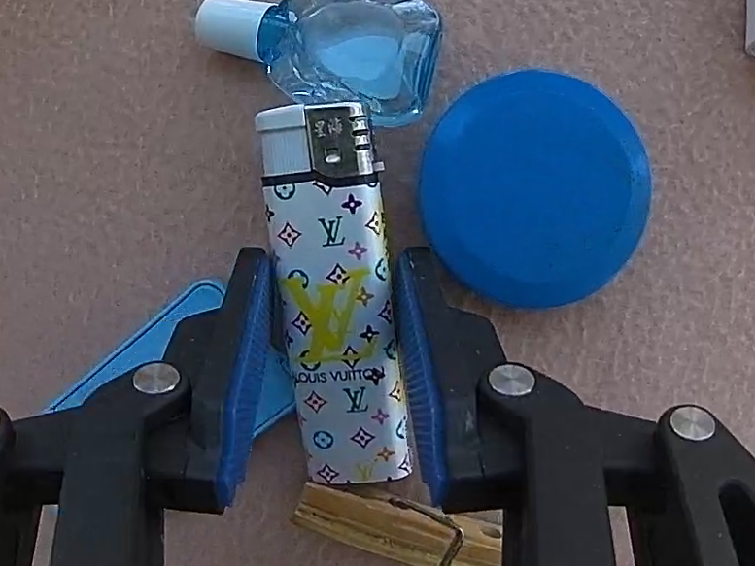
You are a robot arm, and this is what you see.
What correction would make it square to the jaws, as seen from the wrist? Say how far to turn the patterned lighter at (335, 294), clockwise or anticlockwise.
Turn it clockwise by 7°
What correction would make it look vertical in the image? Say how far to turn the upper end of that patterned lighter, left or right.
Turn it right by 7°
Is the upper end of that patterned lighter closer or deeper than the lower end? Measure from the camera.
Closer
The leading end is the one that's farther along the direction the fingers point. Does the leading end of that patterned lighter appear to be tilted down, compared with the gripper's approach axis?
No
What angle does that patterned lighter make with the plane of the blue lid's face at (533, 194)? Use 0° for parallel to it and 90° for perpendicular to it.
9°
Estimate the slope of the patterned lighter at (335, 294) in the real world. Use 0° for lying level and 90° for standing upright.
10°
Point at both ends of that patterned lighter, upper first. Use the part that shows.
(313, 102) and (359, 484)
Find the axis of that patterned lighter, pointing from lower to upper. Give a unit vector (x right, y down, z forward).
x=-0.11, y=-0.97, z=-0.22
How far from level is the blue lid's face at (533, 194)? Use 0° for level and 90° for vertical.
1°
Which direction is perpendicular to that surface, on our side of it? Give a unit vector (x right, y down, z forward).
x=-0.06, y=0.07, z=-1.00
